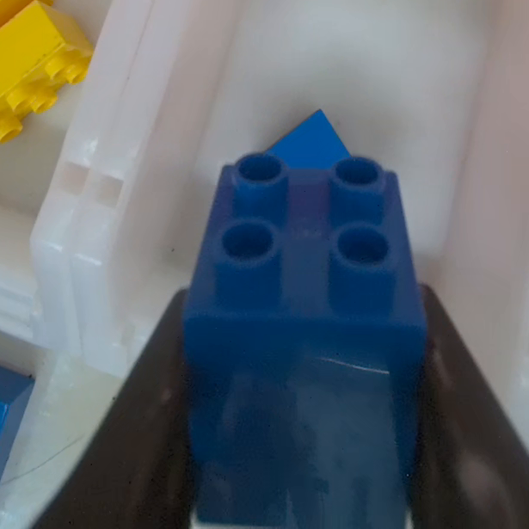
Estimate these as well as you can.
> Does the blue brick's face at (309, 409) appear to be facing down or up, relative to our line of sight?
Down.
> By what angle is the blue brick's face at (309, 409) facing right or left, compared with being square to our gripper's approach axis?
3° left.
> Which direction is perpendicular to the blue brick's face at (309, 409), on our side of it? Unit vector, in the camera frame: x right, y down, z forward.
(-0.08, 0.54, -0.84)
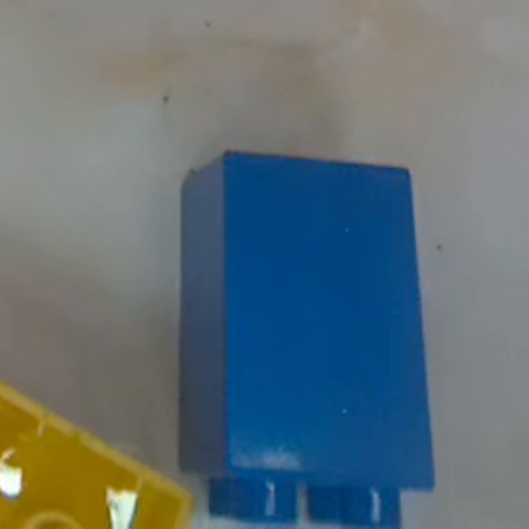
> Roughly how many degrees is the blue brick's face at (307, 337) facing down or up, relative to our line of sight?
3° up.
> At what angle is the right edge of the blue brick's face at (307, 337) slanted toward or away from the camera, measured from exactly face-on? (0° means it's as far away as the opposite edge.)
17° away from the camera.
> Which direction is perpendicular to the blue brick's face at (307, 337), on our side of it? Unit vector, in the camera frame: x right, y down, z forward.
(0.26, -0.08, -0.96)
